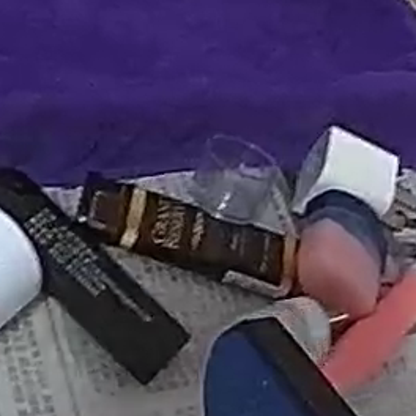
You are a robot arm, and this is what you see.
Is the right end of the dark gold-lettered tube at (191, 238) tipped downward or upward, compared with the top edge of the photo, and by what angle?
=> Down by 17°
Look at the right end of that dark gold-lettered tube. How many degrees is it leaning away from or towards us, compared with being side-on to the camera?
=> Away by 15°
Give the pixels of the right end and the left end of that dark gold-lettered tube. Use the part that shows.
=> (305, 272) and (77, 203)
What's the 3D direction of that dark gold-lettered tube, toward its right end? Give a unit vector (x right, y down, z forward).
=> (0.92, 0.29, 0.26)
